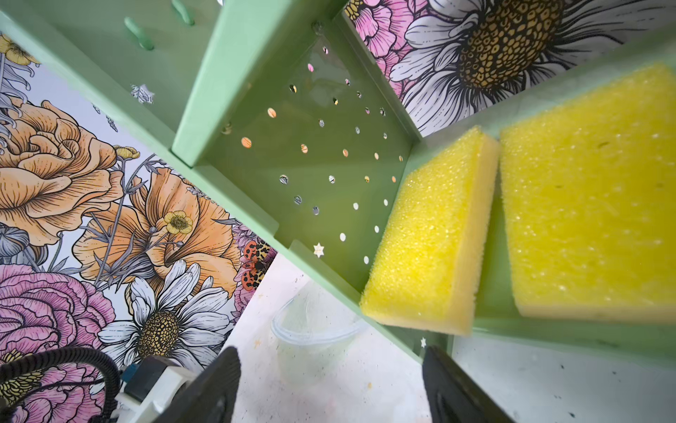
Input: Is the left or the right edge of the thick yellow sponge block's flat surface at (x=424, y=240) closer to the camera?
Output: Right
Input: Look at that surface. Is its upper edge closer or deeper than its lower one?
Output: Deeper
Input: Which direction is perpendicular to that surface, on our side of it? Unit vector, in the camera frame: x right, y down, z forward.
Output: x=-0.78, y=-0.53, z=-0.33
